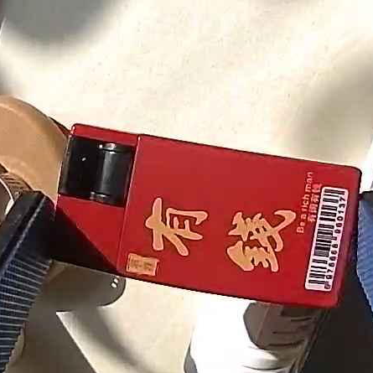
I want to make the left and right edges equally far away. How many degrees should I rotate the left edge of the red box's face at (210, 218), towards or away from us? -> turn it towards us by 1°
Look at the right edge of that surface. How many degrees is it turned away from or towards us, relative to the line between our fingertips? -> towards by 2°
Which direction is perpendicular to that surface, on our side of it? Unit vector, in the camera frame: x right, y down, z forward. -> [-0.06, 0.05, -1.00]
